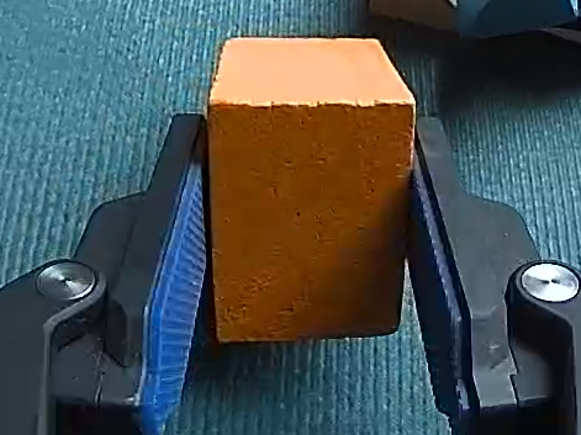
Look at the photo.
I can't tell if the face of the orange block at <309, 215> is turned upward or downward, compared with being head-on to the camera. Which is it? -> downward
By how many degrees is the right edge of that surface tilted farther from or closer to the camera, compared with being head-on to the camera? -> farther from the camera by 1 degree
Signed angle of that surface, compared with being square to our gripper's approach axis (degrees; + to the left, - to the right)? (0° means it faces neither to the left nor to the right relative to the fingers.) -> 0
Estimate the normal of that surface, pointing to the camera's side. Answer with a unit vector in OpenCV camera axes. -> x=0.00, y=0.43, z=-0.90
